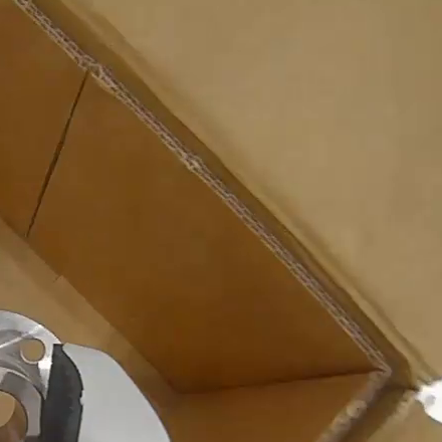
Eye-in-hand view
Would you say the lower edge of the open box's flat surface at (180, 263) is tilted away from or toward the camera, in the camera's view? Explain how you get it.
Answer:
Normal (right, down, forward): x=-0.55, y=0.59, z=-0.59
Result: away
